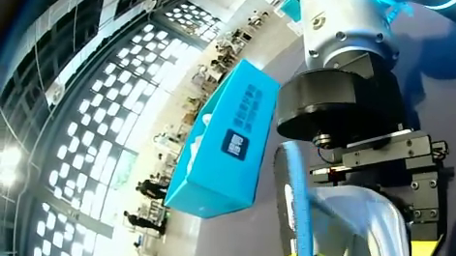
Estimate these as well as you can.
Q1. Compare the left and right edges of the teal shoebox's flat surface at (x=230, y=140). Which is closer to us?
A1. Left.

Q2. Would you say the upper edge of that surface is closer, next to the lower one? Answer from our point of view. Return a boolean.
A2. False

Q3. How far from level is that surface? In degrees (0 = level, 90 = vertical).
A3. 89°.

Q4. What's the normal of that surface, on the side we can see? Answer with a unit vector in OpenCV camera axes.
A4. x=0.43, y=-0.44, z=-0.79

